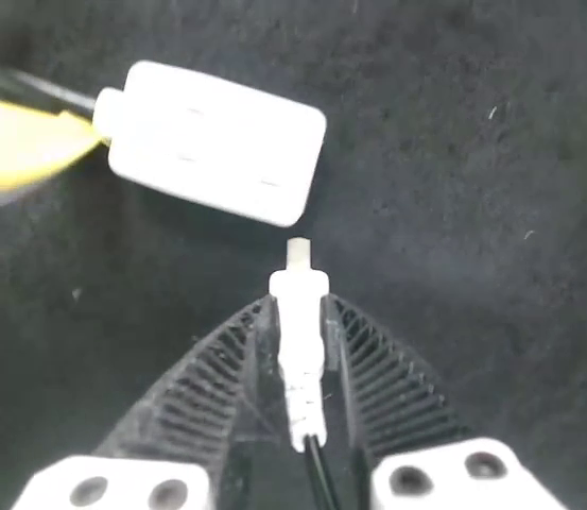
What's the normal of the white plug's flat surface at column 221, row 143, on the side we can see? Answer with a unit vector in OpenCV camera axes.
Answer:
x=-0.13, y=0.24, z=-0.96
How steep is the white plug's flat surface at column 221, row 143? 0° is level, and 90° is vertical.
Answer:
7 deg.
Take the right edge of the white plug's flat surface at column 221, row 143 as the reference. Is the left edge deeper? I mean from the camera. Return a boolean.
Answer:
True
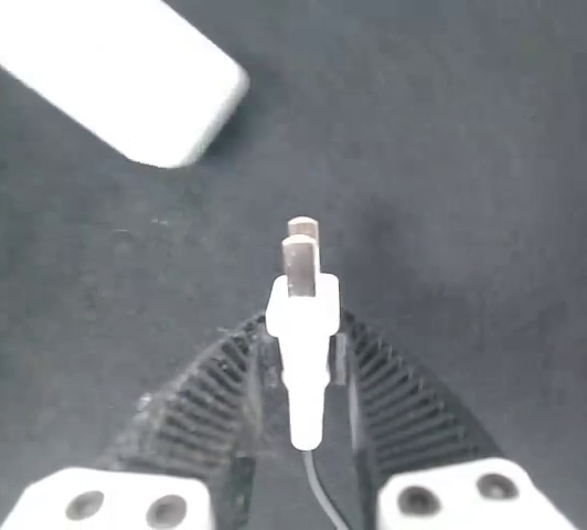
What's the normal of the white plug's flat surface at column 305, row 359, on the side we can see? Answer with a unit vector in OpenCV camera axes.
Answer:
x=0.07, y=0.25, z=-0.97
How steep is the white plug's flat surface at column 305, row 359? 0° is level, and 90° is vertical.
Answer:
4 deg.
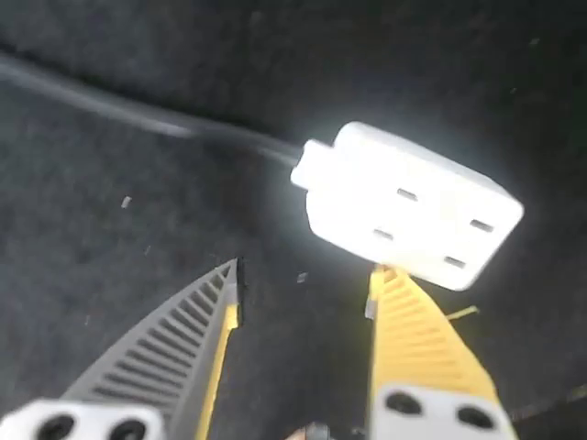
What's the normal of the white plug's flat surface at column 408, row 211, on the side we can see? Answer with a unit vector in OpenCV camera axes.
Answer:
x=-0.09, y=0.53, z=-0.84
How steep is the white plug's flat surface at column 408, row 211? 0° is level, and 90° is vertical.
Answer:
9 deg.
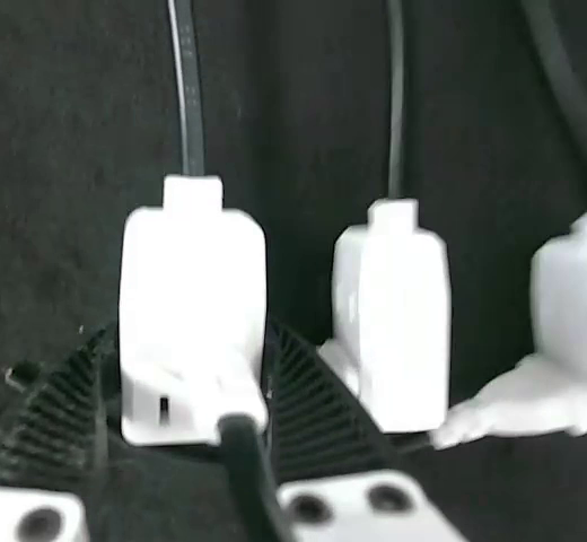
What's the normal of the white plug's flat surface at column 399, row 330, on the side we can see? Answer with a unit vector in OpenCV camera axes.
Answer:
x=0.18, y=0.15, z=-0.97
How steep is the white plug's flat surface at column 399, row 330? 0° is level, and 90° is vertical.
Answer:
7 deg.
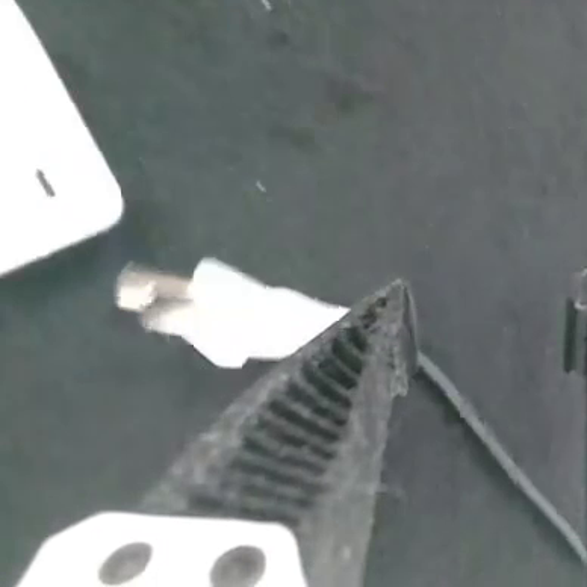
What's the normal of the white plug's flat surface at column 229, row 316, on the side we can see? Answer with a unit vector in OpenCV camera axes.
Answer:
x=0.36, y=0.13, z=-0.93
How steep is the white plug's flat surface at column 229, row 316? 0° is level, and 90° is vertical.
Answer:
1 deg.
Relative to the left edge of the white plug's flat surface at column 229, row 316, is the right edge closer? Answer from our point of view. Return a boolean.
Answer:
False
